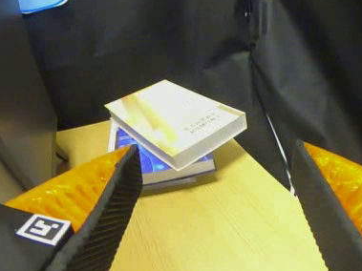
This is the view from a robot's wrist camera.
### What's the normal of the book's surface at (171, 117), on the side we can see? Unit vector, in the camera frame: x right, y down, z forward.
(-0.26, -0.72, -0.64)

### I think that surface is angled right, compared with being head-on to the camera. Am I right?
no

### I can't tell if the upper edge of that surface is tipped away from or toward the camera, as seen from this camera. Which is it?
away from the camera

